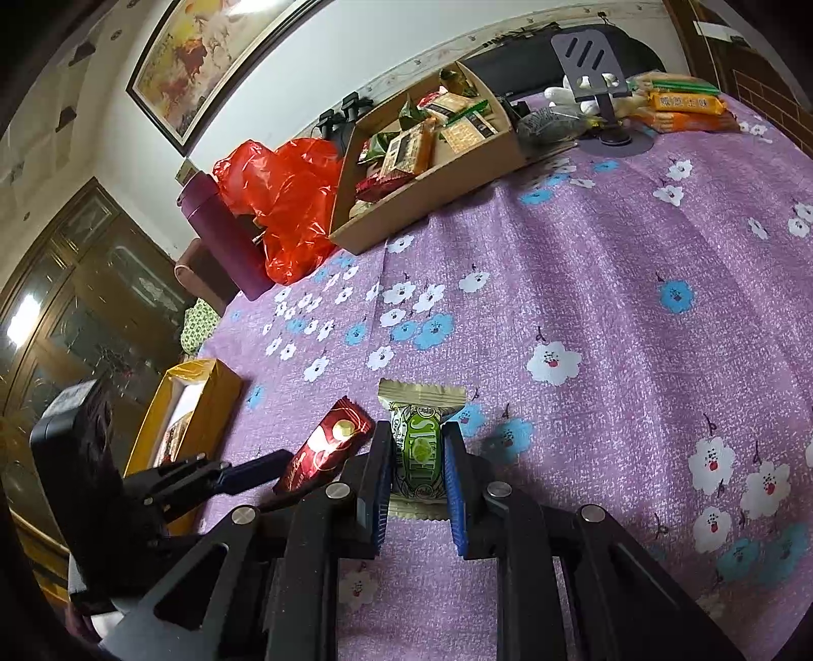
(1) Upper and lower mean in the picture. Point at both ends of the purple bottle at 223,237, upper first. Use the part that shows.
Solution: 187,180 and 263,293
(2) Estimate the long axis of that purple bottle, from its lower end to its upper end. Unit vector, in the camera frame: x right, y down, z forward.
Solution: (-0.42, -0.73, -0.54)
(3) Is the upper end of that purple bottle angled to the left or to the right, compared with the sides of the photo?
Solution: to the left
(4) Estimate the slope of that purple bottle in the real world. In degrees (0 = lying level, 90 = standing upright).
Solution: 78°
